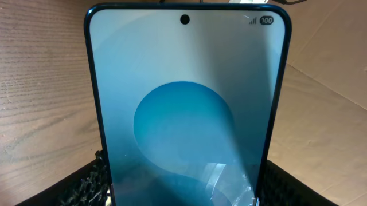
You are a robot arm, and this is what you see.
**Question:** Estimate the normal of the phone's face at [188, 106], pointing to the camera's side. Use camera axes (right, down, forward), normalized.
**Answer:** (-0.03, 0.30, -0.95)

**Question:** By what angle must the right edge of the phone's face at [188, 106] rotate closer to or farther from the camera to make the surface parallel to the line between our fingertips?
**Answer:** turn it 1 degree farther from the camera

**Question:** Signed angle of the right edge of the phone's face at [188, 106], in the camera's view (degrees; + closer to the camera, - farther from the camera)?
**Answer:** 0

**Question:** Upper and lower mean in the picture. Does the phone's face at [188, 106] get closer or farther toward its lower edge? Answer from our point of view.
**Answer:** farther

